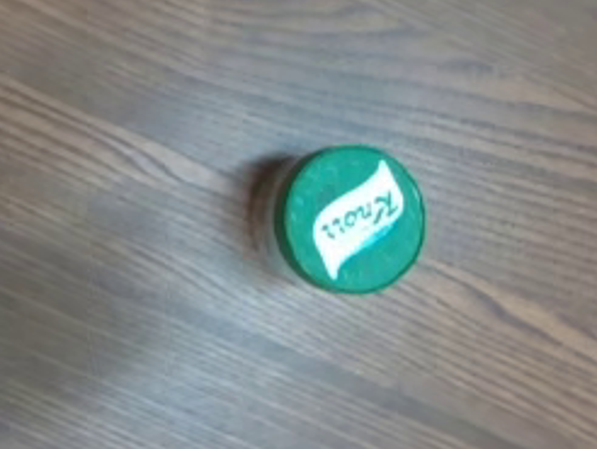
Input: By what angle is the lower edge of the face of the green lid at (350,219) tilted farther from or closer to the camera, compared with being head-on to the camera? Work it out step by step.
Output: Normal (right, down, forward): [0.24, 0.00, -0.97]
Result: 1° closer.
